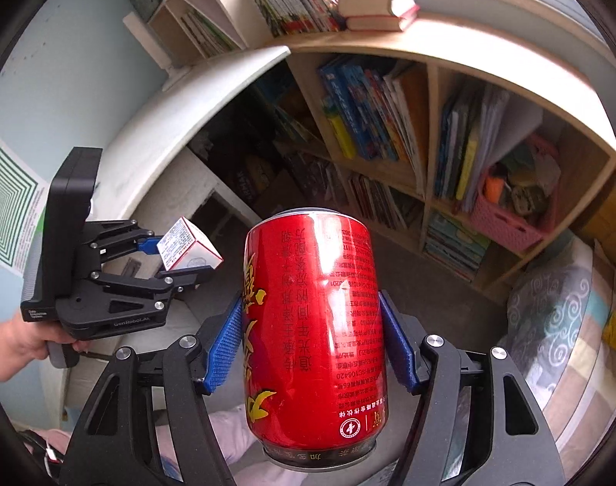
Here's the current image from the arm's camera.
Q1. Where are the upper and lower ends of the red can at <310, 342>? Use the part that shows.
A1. <301, 208> and <320, 470>

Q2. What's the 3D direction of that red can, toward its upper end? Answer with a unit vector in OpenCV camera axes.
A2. [-0.07, -0.89, 0.44]

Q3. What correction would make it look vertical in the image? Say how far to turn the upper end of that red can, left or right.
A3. turn it 4° right

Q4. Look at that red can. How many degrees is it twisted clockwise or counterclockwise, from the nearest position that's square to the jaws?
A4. 6° counterclockwise

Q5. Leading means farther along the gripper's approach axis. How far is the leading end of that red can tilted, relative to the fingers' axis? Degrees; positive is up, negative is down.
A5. 47

